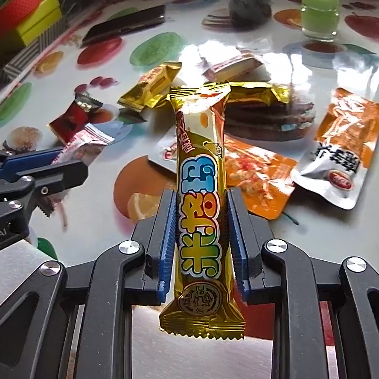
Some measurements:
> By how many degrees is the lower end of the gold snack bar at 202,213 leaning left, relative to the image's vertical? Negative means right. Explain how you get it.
Ends: lower 205,340; upper 198,84
Result: -2
